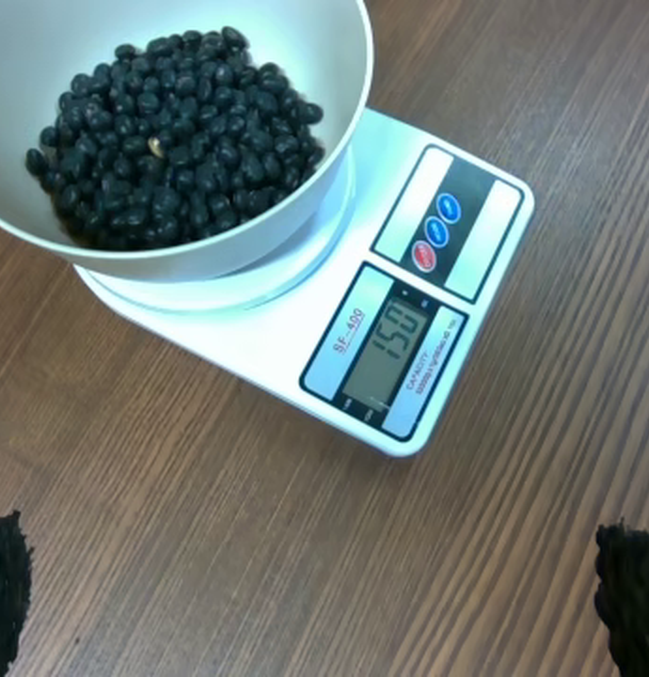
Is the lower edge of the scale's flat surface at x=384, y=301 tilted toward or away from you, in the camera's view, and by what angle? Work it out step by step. Normal (right, down, forward): (0.07, -0.25, -0.96)
Result: 18° toward me
